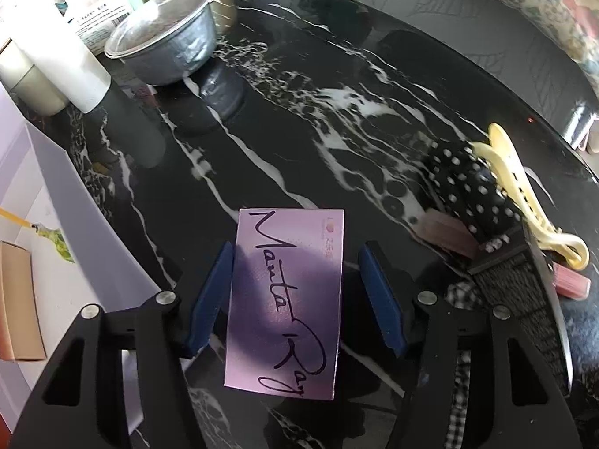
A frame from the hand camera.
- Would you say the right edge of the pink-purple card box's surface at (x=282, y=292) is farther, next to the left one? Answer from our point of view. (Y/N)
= N
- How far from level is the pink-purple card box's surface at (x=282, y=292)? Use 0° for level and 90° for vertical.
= 1 degree
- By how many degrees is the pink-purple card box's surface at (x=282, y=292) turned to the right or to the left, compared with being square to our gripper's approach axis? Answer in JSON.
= {"direction": "left", "degrees": 12}
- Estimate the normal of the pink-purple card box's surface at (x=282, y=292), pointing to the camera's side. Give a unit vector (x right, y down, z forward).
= x=-0.13, y=-0.23, z=-0.96
